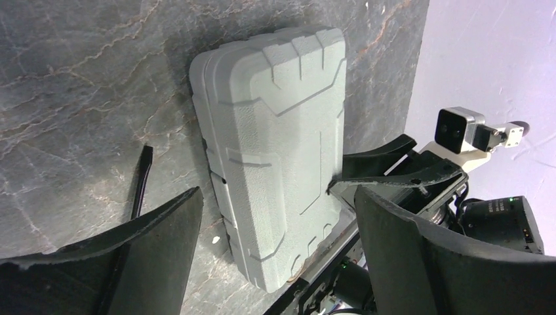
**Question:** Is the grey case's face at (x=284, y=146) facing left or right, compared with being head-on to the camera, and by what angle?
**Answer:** right by 52 deg

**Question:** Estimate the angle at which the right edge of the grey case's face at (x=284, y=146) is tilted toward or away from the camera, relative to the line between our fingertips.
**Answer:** away by 48 deg

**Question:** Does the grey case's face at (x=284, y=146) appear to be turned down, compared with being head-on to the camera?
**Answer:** yes

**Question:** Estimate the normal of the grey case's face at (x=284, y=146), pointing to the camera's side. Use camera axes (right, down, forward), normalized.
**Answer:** x=0.74, y=0.30, z=-0.60

